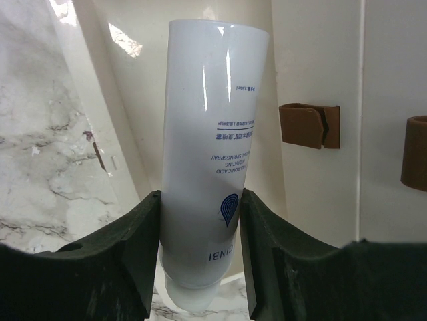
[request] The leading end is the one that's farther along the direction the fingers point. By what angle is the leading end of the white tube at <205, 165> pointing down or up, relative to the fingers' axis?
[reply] up by 62 degrees
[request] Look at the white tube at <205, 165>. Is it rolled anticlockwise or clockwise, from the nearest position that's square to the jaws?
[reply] clockwise
